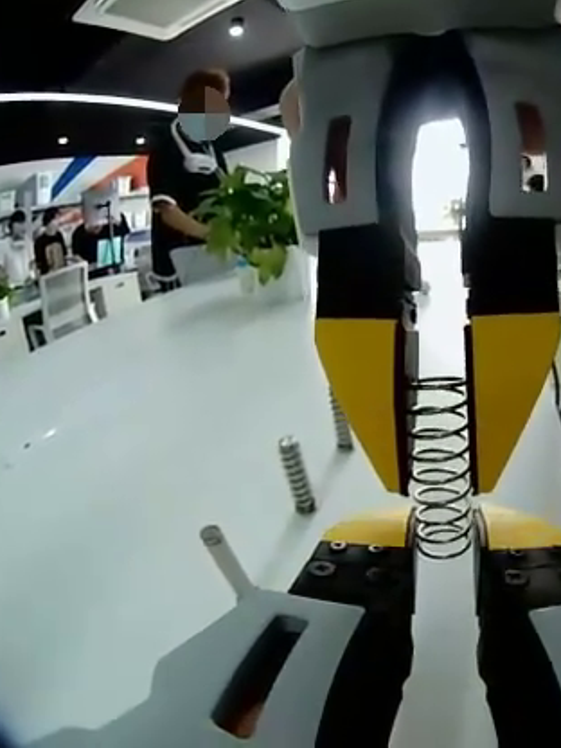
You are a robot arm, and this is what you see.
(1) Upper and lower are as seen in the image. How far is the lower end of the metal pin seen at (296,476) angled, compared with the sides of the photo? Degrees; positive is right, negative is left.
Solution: 17
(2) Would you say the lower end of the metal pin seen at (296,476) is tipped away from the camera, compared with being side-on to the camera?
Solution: Yes
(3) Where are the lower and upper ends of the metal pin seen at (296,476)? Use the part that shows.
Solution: (309,514) and (286,437)
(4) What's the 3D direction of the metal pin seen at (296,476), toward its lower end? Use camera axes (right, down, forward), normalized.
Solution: x=0.17, y=0.88, z=0.45
